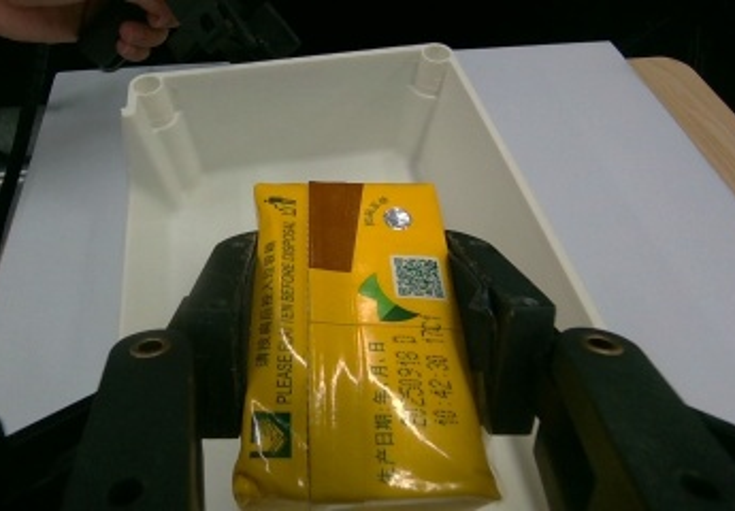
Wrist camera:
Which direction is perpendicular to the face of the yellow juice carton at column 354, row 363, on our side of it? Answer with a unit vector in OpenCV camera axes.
(0.12, -0.54, -0.83)
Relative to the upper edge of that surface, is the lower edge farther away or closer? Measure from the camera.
closer
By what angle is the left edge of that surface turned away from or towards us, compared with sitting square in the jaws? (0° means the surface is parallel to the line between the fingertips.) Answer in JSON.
{"direction": "towards", "degrees": 2}
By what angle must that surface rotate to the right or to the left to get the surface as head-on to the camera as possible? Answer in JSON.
{"turn": "left", "degrees": 6}
